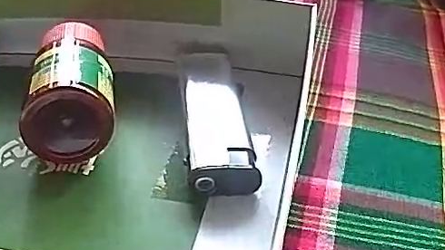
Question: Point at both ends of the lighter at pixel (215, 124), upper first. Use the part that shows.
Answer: (205, 49) and (224, 199)

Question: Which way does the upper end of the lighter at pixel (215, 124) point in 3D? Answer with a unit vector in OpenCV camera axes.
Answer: (-0.09, -0.60, 0.80)

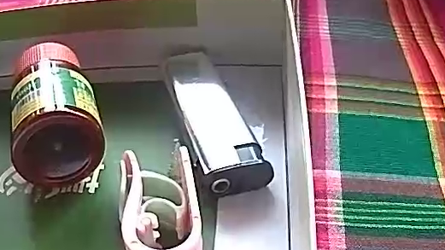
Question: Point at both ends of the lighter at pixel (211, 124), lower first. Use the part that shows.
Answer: (243, 196) and (180, 52)

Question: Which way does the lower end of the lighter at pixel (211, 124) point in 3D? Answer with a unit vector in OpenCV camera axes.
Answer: (0.27, 0.60, -0.75)

